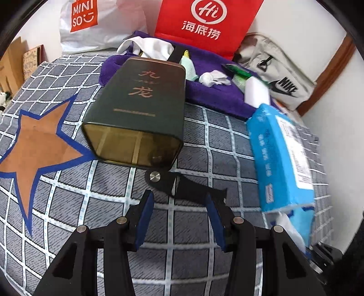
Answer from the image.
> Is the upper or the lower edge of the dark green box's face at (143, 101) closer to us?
lower
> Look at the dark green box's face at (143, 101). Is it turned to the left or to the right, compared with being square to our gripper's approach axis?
right
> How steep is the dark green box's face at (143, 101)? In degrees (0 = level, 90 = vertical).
0 deg
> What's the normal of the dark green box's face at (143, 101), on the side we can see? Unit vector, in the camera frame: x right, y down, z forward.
(0.28, -0.50, -0.82)
